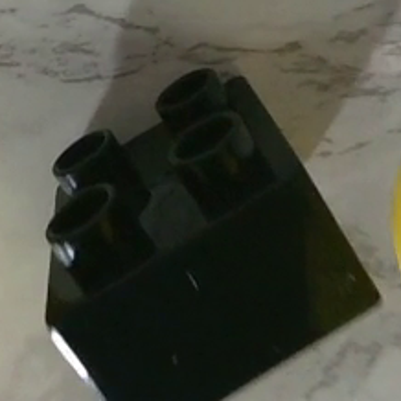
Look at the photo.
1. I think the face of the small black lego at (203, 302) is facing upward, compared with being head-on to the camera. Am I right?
No.
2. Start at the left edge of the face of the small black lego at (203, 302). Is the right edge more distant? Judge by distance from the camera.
Yes.
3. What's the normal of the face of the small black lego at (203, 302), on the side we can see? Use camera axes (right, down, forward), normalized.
(0.12, 0.38, -0.92)
